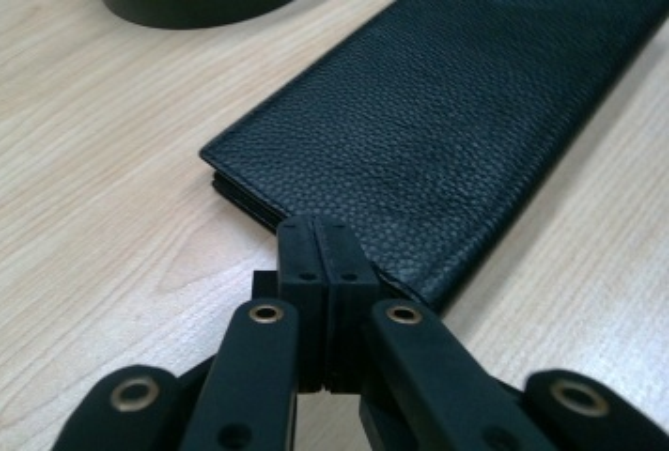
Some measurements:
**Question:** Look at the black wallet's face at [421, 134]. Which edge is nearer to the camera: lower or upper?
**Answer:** The lower edge

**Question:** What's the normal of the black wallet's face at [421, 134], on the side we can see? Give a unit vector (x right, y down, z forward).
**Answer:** [0.02, -0.54, -0.84]

